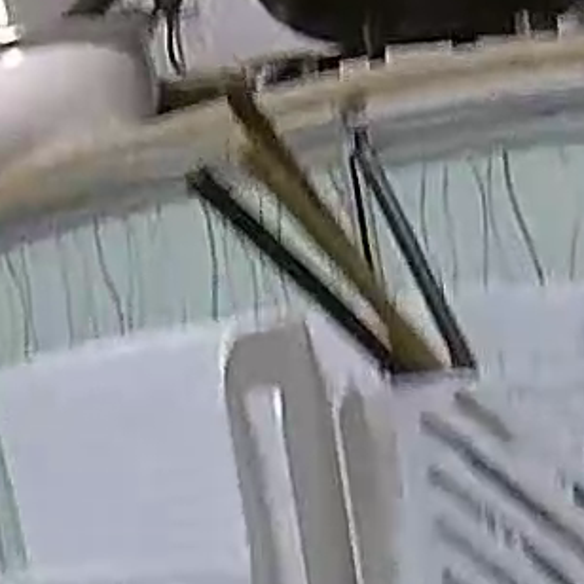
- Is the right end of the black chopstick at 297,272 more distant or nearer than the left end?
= More distant
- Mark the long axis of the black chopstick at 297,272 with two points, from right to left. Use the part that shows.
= 403,373 and 189,174
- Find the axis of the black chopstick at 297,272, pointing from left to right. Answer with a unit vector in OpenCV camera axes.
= (0.70, 0.69, 0.20)
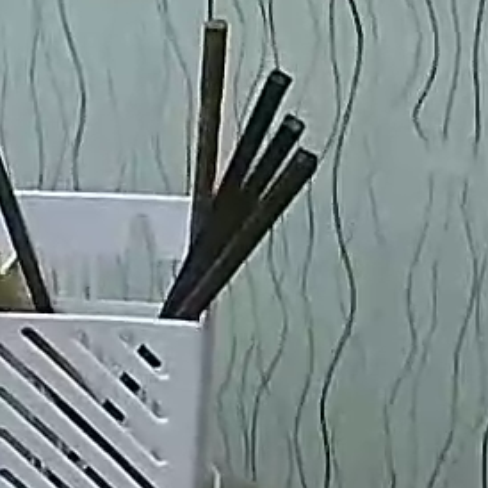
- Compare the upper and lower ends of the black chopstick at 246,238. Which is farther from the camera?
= Lower
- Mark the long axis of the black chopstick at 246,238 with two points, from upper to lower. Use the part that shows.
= 313,150 and 178,325
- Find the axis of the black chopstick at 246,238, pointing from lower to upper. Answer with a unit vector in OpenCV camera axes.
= (0.46, -0.58, -0.68)
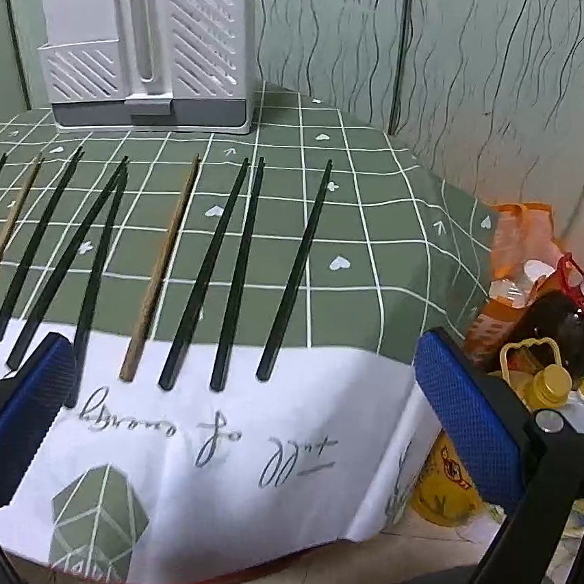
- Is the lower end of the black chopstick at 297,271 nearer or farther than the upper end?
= Nearer
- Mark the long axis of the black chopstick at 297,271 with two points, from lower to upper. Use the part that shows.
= 260,381 and 330,159
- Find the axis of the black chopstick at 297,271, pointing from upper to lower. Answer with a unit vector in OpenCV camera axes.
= (-0.23, 0.72, -0.66)
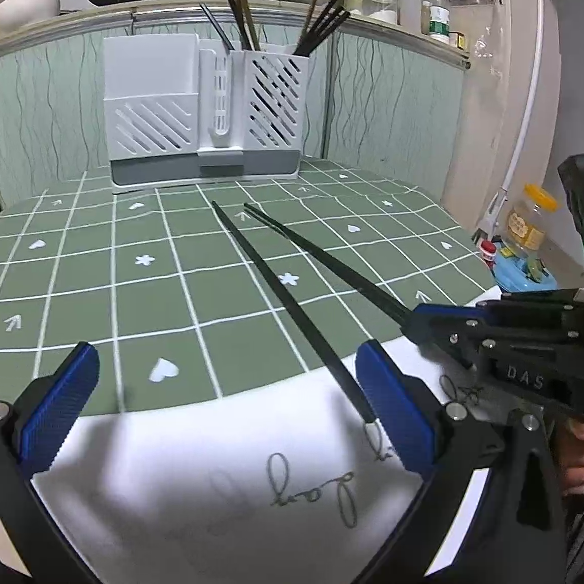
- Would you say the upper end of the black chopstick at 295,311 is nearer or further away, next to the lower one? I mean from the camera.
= Further away
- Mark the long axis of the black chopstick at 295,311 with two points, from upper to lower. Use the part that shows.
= 212,201 and 374,421
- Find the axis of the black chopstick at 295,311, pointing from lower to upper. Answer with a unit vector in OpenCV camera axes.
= (-0.49, -0.62, 0.61)
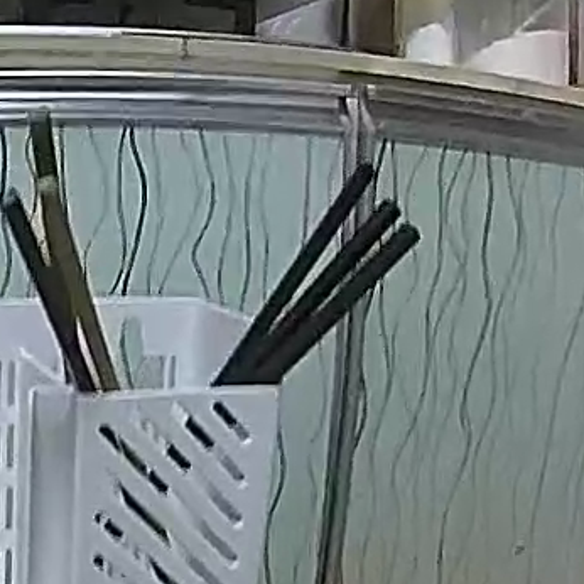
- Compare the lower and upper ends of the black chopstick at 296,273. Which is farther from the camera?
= Lower
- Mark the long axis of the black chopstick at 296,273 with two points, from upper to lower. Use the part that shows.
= 371,161 and 220,386
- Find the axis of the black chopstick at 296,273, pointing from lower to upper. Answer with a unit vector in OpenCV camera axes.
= (0.55, -0.80, -0.22)
